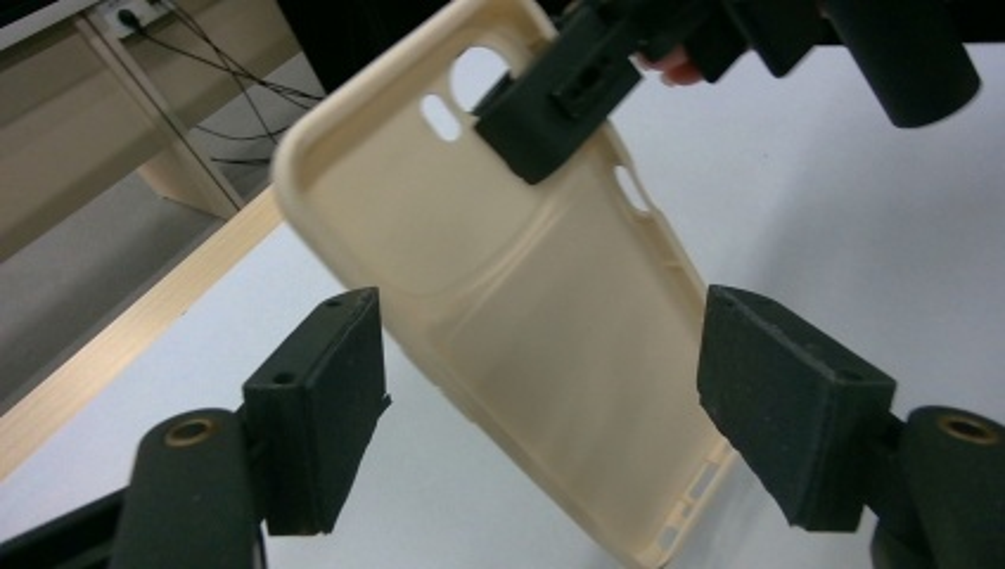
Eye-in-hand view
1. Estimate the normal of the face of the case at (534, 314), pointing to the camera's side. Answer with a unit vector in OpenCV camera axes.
x=0.49, y=0.07, z=-0.87
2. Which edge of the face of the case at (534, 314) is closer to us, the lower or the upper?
the upper edge
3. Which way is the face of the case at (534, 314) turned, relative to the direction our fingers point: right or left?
right
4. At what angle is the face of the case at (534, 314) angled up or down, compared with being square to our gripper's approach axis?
13 deg up
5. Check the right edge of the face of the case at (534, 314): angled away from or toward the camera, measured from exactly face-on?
away from the camera
